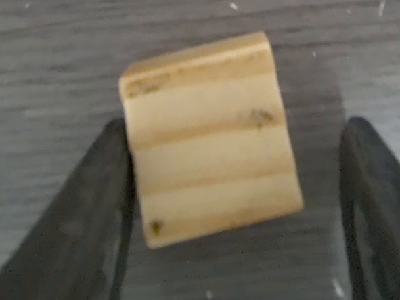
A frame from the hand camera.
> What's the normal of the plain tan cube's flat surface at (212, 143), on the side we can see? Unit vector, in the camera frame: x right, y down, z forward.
[-0.05, 0.35, -0.94]
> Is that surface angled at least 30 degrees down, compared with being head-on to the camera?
no
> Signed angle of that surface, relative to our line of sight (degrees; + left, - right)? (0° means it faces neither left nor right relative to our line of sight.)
1
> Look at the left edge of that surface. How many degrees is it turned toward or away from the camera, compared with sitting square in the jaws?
0 degrees
